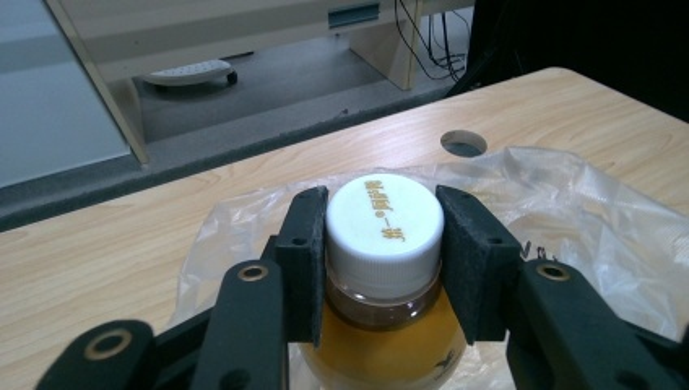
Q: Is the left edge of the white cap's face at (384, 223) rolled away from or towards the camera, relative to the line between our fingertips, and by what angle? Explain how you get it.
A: Normal (right, down, forward): [-0.01, -0.79, -0.62]
Line between the fingertips: [1.00, 0.00, 0.00]
Result: 0°
